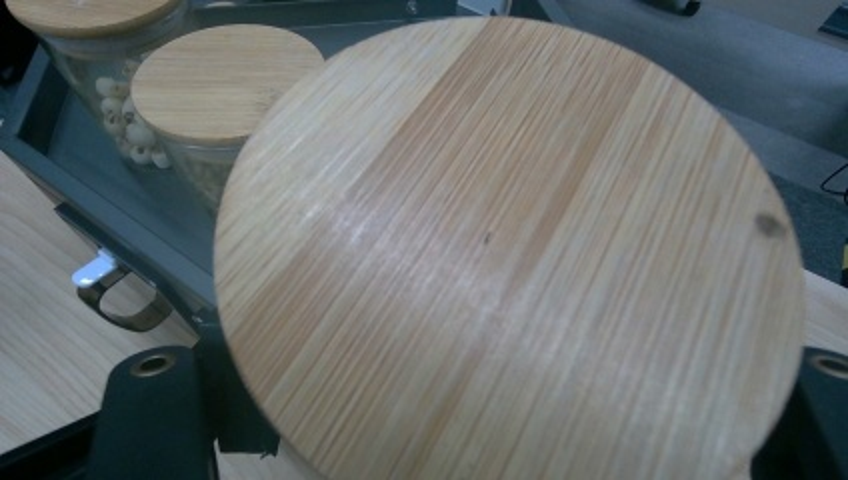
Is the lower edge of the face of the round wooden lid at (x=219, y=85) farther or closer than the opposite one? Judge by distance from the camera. Closer.
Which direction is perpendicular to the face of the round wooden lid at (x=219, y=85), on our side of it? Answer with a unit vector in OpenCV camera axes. (0.06, -0.56, -0.83)
